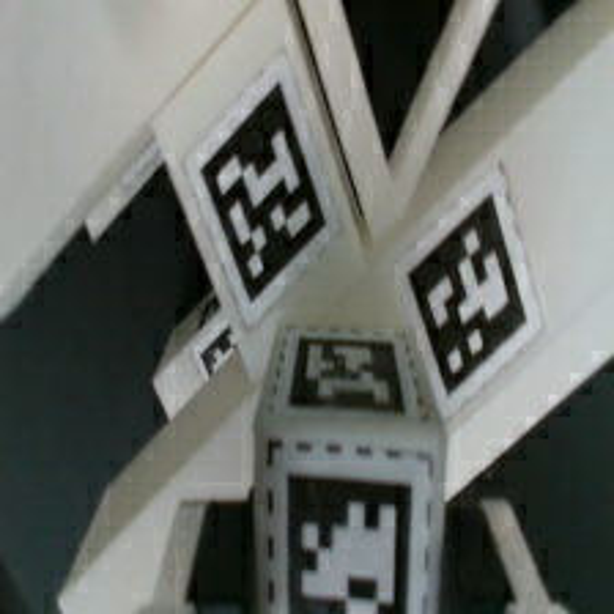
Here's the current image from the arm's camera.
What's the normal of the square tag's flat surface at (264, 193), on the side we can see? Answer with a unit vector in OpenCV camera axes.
[0.01, 0.32, -0.95]
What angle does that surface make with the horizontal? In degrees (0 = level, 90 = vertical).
2 degrees
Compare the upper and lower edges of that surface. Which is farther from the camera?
the lower edge
